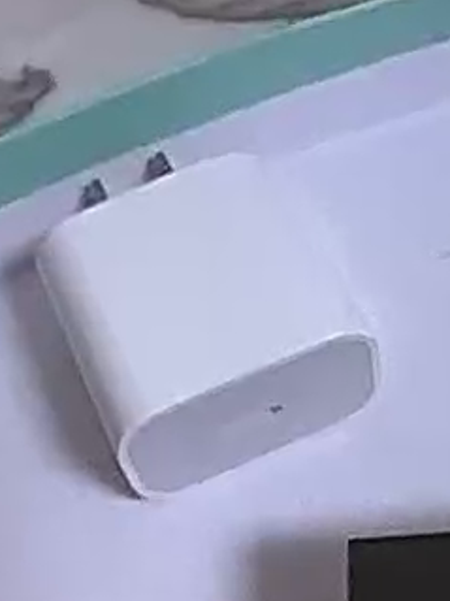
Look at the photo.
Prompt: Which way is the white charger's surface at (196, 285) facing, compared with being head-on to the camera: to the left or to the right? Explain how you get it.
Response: Normal (right, down, forward): x=-0.12, y=-0.55, z=-0.82
Result: left

